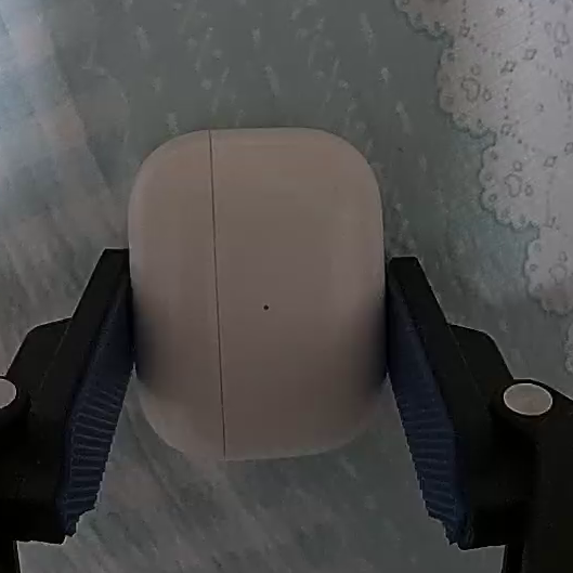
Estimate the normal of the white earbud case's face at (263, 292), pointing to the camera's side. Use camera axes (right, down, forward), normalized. [0.14, 0.06, -0.99]
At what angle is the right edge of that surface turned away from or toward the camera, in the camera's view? 6° away from the camera
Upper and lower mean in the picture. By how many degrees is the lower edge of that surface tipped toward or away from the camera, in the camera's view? 4° away from the camera
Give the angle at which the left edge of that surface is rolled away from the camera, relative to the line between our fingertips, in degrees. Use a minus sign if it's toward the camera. -5
